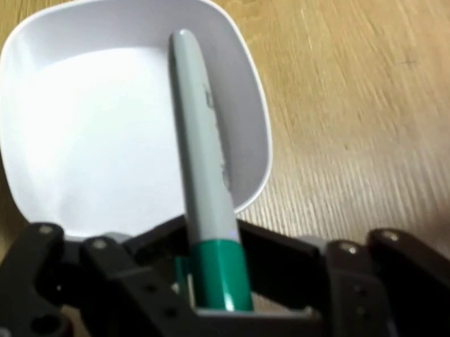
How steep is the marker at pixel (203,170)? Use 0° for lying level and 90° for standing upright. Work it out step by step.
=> Ends: upper (184,29); lower (223,312)
Axis, lower to upper (right, down, forward): (-0.14, -0.85, 0.51)
Up: (0.25, -0.33, -0.91)
Result: 13°
